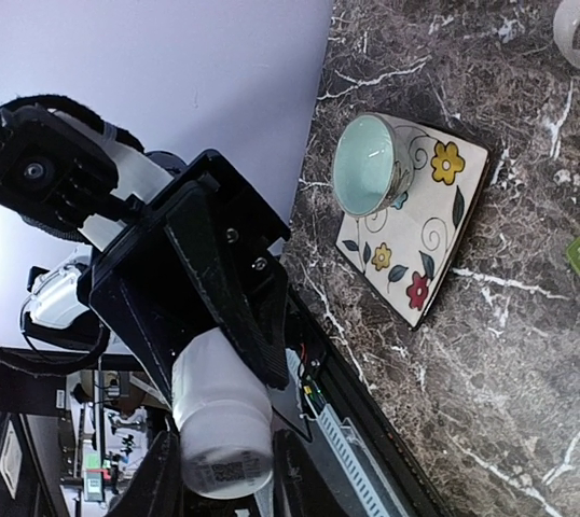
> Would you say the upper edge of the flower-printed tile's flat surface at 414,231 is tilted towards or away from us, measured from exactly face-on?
away
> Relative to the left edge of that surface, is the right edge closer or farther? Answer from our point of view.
closer
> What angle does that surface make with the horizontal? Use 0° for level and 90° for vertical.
2 degrees
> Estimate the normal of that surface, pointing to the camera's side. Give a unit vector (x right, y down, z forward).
(-0.90, -0.10, -0.42)
